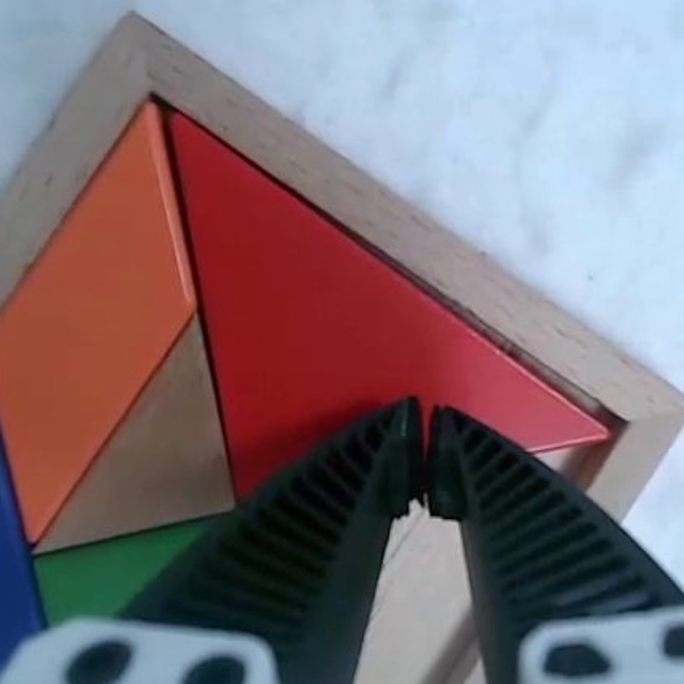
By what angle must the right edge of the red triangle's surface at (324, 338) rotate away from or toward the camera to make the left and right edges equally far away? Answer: turn it 3° away from the camera
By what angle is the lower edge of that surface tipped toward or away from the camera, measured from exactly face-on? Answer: 7° away
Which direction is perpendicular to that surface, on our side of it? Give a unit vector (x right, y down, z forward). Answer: [-0.02, 0.12, -0.99]
